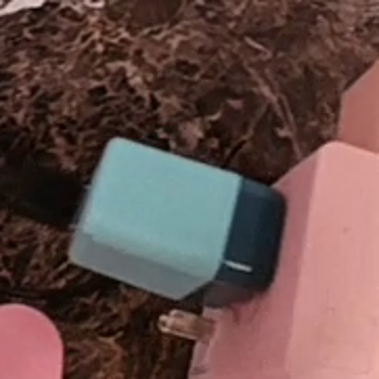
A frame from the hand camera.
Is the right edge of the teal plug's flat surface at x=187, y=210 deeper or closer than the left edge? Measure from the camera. deeper
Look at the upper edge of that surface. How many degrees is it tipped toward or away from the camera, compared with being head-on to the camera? 16 degrees away
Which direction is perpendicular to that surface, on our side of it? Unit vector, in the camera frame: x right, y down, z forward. x=0.22, y=-0.30, z=-0.93
